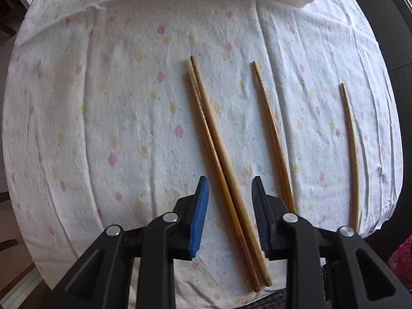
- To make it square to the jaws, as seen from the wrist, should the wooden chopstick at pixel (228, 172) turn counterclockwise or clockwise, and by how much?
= Turn it 19 degrees clockwise
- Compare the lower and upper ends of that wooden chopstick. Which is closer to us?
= Upper
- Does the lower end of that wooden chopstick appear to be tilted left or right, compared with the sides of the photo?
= Right
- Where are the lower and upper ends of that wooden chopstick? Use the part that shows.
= (269, 286) and (191, 56)
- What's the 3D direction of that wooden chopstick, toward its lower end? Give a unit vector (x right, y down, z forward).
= x=0.32, y=0.95, z=0.07
